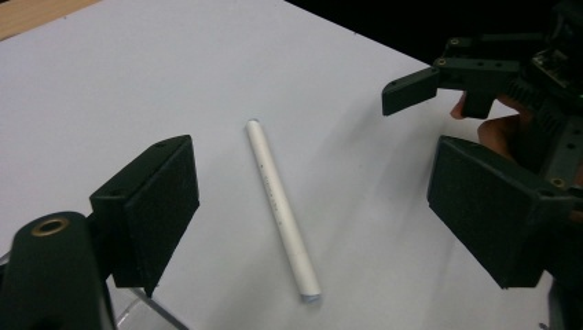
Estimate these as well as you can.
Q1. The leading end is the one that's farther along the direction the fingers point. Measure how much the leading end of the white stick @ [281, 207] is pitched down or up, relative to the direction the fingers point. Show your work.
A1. Ends: upper [251, 120]; lower [313, 301]
Axis, lower to upper (right, down, forward): (-0.32, -0.80, 0.51)
Fingers: (0.00, -0.30, 0.95)
Result: 40° up

